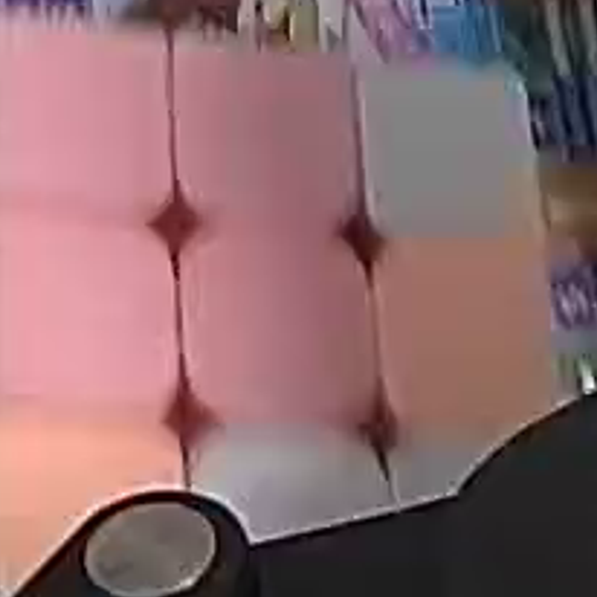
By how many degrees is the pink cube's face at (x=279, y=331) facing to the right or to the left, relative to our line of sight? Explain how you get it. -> Normal (right, down, forward): [0.21, -0.24, -0.95]
Result: To the right by 12 deg
